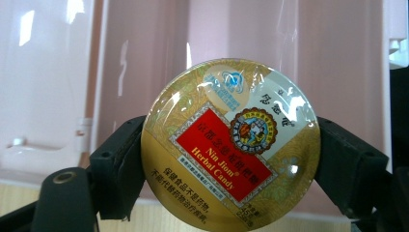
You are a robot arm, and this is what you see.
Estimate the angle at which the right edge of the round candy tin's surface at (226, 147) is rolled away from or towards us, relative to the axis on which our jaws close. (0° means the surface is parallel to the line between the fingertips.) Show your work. Normal (right, down, forward): (0.01, 0.10, -0.99)
Line between the fingertips: (1.00, 0.01, 0.00)
Result: 1° away.
